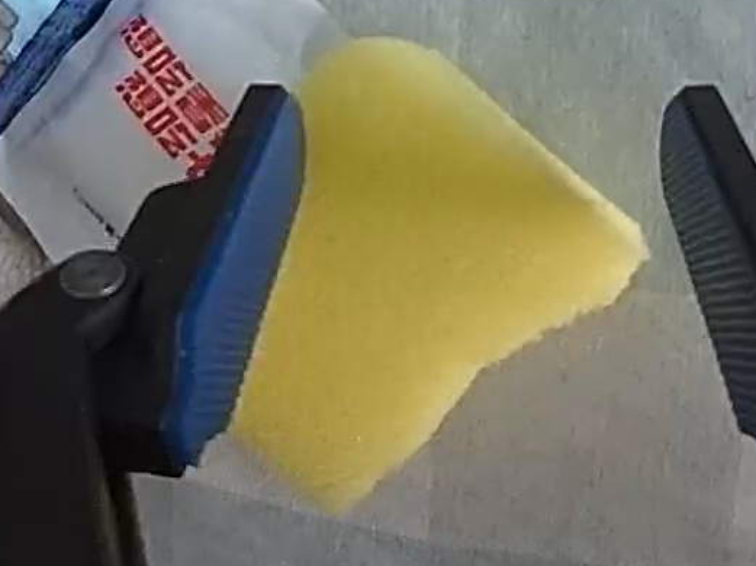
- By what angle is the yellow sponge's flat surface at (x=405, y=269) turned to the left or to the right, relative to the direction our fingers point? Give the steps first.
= Normal (right, down, forward): [-0.22, 0.03, -0.97]
Fingers: [0.10, -0.65, 0.75]
Result: 8 degrees to the left.
